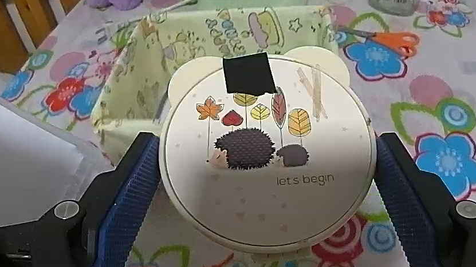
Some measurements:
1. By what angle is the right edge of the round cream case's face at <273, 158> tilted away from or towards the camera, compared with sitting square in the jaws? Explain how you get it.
Normal (right, down, forward): x=-0.09, y=-0.42, z=-0.90
Line between the fingertips: x=1.00, y=0.01, z=-0.08
Result: 2 degrees towards.
